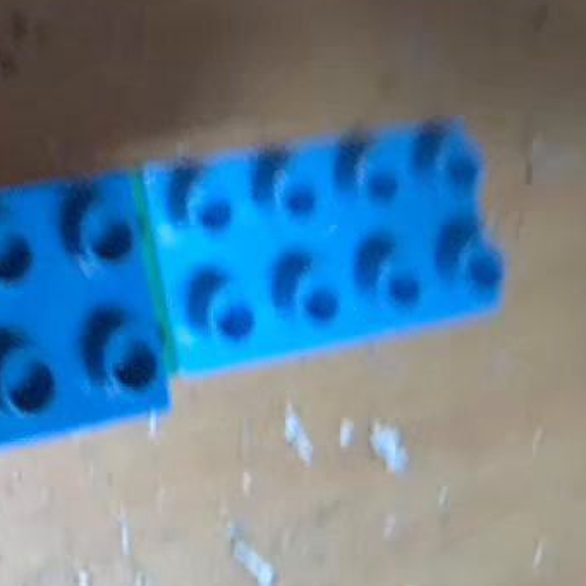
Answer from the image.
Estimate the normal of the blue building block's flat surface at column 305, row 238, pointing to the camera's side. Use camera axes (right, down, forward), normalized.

(0.68, 0.08, -0.73)

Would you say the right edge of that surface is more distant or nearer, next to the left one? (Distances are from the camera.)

more distant

